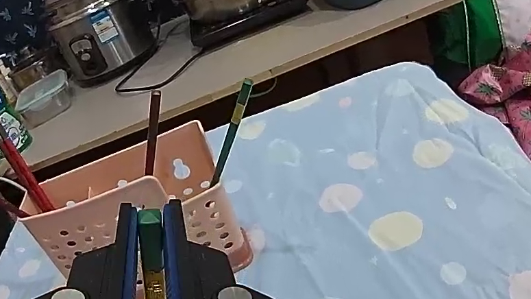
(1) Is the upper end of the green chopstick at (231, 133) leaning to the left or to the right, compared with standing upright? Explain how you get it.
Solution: Ends: upper (249, 79); lower (212, 186)
Axis, lower to upper (right, down, forward): (0.30, -0.68, -0.67)
Up: (-0.28, -0.78, -0.56)
Result: to the right
